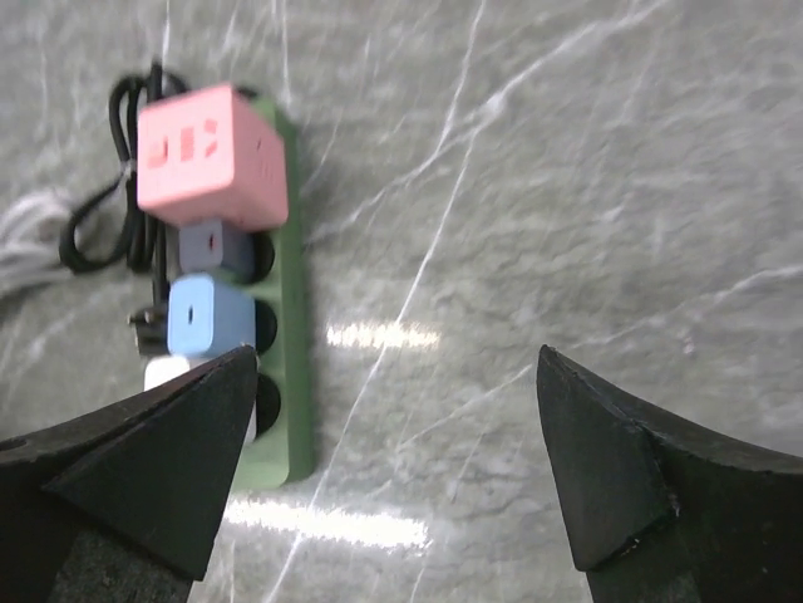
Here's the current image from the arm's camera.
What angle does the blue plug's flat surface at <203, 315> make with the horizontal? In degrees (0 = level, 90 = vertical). 2°.
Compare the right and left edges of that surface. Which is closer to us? Right.
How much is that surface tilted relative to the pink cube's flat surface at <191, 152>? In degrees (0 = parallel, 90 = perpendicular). 2°.
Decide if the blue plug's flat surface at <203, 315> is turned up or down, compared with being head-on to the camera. Up.
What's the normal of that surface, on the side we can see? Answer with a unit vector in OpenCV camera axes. [-0.29, -0.19, -0.94]
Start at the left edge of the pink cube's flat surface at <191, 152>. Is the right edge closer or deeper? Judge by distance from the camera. Closer.
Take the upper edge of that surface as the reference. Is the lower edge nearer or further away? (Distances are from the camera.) Nearer.
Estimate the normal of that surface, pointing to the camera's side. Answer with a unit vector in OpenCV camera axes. [-0.27, -0.20, -0.94]
